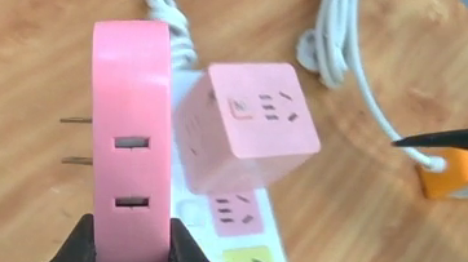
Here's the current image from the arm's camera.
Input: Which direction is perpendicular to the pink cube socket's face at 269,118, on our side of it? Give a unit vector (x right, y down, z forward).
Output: [0.46, -0.43, -0.77]
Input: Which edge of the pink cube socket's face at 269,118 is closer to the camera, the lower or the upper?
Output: lower
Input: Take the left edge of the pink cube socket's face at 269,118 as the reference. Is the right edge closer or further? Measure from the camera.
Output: further
